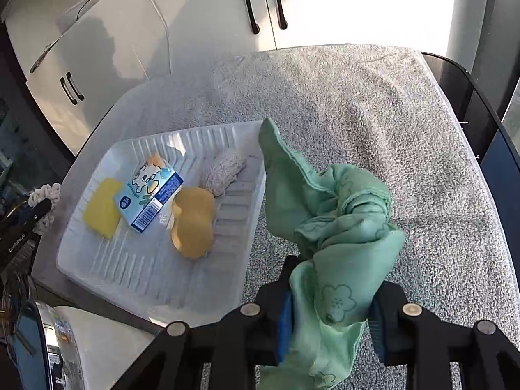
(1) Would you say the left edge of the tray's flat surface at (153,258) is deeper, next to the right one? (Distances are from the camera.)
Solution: Yes.
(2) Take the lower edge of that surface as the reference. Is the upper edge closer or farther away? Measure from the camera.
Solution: Farther away.
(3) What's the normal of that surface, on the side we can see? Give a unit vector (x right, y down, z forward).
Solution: [-0.30, -0.56, -0.77]
